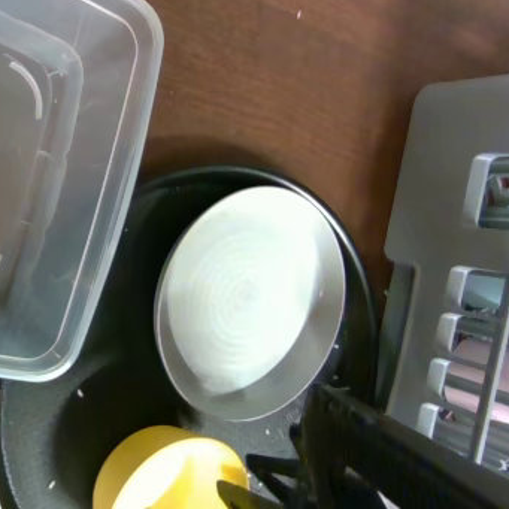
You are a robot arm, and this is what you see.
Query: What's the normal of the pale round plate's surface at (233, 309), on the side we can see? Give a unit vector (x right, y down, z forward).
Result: [0.68, 0.15, -0.72]
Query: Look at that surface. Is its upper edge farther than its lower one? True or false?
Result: False.
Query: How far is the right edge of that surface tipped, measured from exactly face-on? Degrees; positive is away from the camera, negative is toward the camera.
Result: 42
